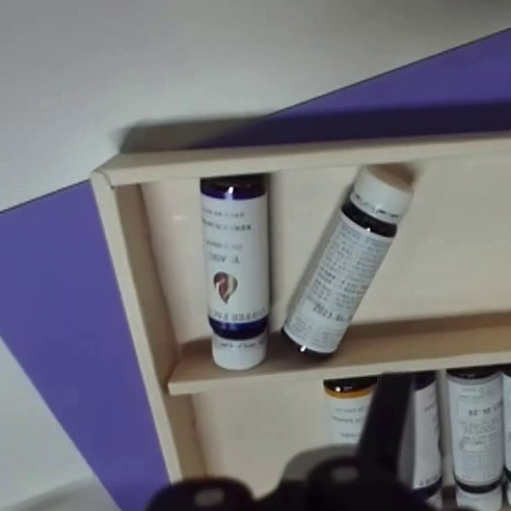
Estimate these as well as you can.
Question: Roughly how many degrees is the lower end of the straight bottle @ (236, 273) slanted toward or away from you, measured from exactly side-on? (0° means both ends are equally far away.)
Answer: 24 degrees away from me.

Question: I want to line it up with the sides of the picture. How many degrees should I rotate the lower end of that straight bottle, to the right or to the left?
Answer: Turn it 2 degrees to the left.

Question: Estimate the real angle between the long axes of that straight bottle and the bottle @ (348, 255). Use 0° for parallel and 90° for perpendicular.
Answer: 23 degrees.

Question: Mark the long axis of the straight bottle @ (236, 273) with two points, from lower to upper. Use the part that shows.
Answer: (239, 370) and (233, 174)

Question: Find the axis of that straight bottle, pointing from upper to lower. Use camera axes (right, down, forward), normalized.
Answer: (0.00, 0.92, 0.38)

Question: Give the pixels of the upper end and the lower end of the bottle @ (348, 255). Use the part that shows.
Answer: (395, 158) and (301, 352)

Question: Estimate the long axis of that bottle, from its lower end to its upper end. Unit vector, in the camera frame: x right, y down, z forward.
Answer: (0.38, -0.87, -0.32)

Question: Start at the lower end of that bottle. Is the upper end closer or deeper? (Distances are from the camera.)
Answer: Closer.

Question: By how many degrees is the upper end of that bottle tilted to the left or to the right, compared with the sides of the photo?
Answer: 26 degrees to the right.

